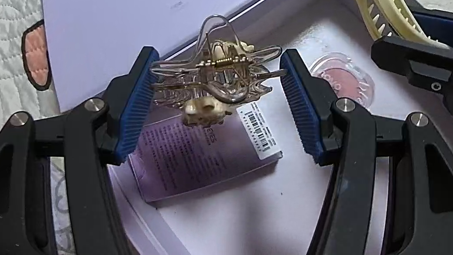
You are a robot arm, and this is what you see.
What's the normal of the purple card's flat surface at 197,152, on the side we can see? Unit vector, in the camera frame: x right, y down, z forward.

x=-0.03, y=-0.08, z=-1.00

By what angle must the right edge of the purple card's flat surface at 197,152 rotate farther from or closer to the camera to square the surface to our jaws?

Turn it 4° farther from the camera

